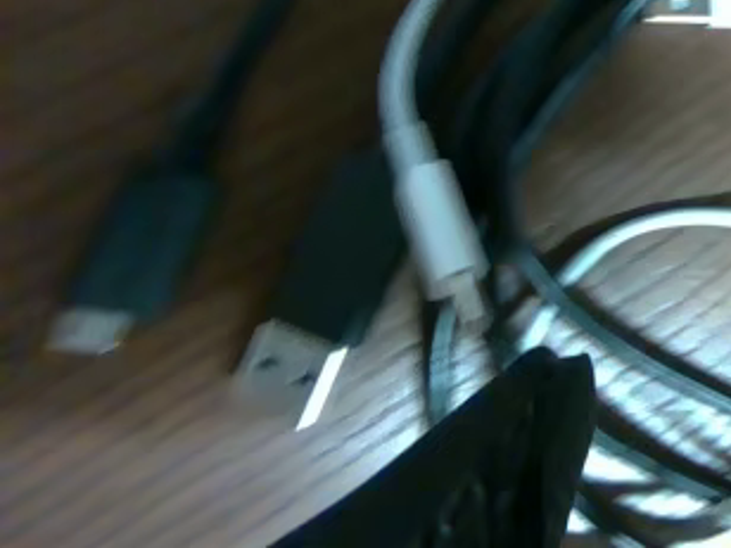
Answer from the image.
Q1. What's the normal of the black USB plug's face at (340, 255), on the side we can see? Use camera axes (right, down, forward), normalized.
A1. x=-0.08, y=0.13, z=-0.99

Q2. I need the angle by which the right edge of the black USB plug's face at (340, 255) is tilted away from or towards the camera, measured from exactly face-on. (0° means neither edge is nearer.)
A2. 6° towards

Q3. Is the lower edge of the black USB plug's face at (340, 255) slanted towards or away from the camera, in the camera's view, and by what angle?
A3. 6° away

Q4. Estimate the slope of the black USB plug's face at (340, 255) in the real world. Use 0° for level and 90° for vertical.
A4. 5°

